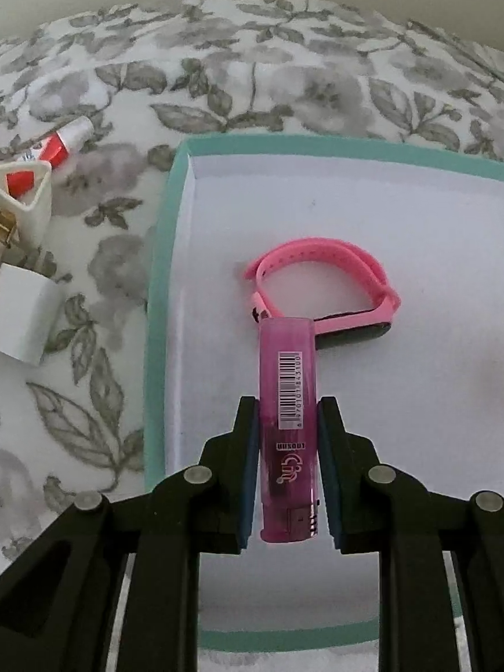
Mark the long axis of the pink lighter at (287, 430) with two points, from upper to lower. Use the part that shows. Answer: (283, 317) and (292, 542)
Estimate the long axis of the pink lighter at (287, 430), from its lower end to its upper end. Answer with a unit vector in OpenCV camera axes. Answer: [-0.03, -1.00, 0.07]
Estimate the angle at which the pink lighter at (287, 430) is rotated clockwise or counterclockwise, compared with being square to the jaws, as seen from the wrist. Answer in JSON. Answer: {"direction": "counterclockwise", "degrees": 3}
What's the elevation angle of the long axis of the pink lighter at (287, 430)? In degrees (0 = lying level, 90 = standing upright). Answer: 10 degrees.
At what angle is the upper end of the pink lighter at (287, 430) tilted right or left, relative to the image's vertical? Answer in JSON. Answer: {"direction": "left", "degrees": 2}
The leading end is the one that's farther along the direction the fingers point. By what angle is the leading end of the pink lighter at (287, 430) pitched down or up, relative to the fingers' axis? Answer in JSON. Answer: {"direction": "up", "degrees": 68}
